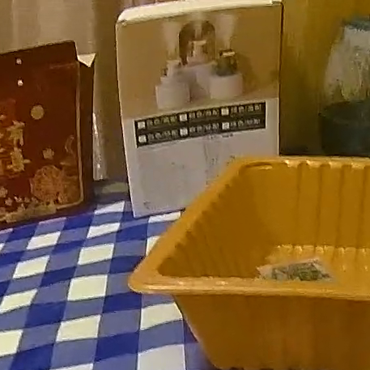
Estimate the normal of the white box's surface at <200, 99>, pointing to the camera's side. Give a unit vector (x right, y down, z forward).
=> x=0.00, y=0.32, z=-0.95
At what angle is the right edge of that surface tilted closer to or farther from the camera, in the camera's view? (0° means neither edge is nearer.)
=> 0°
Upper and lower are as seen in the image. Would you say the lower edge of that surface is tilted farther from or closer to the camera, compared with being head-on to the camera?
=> farther
